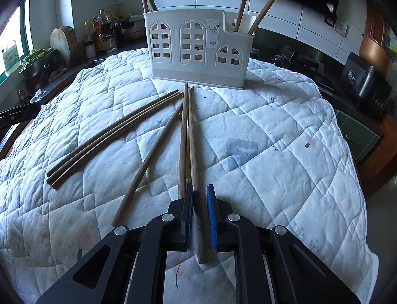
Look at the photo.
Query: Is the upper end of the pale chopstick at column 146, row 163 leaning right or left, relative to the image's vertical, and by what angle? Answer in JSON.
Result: {"direction": "right", "degrees": 29}
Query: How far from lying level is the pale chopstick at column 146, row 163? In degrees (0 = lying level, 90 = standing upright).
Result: 1°
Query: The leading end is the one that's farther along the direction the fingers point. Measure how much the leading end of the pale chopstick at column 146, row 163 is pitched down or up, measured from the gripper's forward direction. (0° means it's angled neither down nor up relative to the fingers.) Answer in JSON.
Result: {"direction": "up", "degrees": 36}
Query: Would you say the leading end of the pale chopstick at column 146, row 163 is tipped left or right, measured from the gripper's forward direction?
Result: right
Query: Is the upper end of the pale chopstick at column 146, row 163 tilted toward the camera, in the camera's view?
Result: nope
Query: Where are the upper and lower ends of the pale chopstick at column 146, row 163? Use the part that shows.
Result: column 183, row 102 and column 114, row 226
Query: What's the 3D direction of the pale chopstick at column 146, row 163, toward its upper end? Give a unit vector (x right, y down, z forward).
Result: (0.28, -0.75, 0.60)
